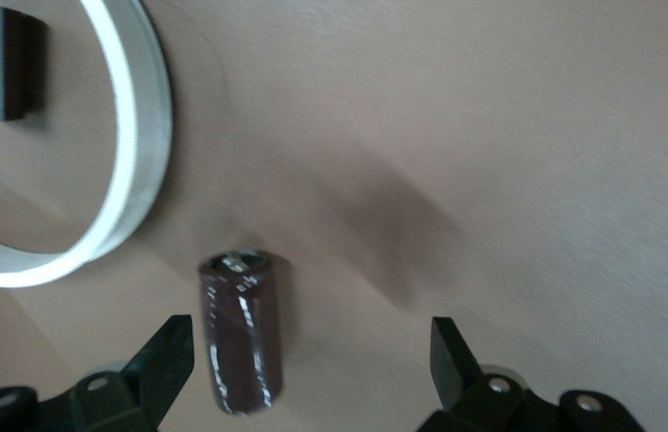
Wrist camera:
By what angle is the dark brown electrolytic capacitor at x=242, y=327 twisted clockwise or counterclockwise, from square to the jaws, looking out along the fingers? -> counterclockwise by 3°
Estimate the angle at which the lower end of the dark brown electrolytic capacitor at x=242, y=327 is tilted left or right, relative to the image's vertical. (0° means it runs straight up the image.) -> right by 6°
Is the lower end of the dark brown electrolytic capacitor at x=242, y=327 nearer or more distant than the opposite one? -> more distant
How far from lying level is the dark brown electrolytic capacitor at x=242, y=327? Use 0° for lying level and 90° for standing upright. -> 5°
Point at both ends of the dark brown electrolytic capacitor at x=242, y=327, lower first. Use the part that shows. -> x=251, y=413 and x=234, y=250
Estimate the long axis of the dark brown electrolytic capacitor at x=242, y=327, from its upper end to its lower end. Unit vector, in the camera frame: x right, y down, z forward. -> (0.07, 0.98, 0.20)
